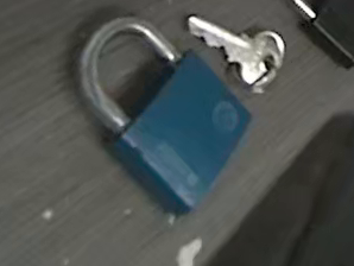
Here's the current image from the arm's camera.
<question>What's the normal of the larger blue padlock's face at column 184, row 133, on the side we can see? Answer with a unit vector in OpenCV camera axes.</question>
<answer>x=0.51, y=-0.19, z=-0.84</answer>
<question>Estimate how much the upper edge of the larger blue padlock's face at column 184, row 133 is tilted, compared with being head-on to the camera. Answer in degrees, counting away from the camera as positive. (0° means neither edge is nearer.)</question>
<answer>13</answer>
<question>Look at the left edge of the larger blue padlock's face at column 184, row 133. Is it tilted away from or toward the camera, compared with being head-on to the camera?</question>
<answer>toward</answer>
